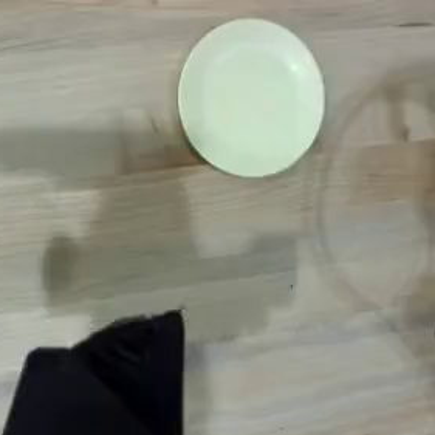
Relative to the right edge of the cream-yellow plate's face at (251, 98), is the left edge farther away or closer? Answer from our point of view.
closer
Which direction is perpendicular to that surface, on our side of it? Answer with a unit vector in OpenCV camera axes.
x=0.24, y=0.03, z=-0.97
